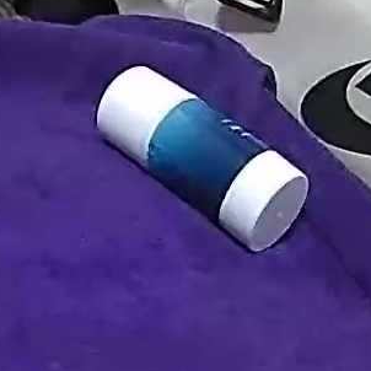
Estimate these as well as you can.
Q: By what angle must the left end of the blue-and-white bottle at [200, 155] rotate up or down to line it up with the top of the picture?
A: Turn it 37° down.
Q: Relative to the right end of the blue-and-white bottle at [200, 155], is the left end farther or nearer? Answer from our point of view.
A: Farther.
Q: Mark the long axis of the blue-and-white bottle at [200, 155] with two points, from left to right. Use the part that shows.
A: [104, 90] and [290, 228]
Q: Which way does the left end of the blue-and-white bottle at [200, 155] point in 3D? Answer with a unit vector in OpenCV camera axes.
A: x=-0.72, y=-0.55, z=0.41
